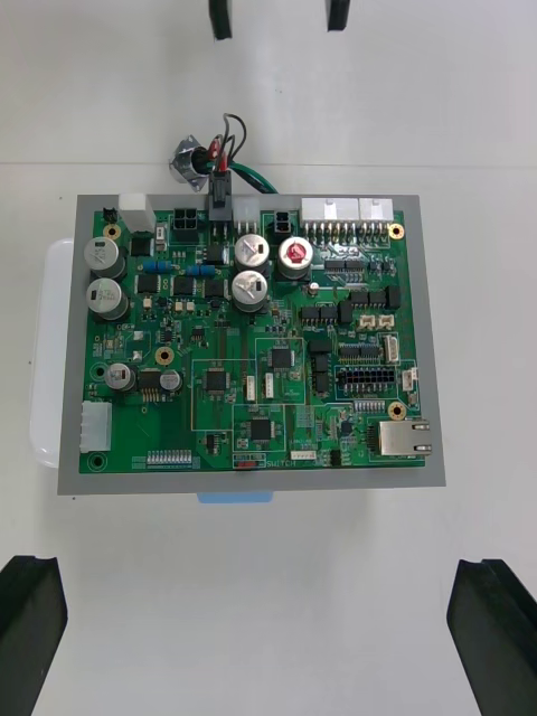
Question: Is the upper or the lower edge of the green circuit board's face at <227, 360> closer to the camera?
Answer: the lower edge

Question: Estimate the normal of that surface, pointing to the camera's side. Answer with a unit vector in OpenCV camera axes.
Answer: x=0.03, y=-0.21, z=-0.98

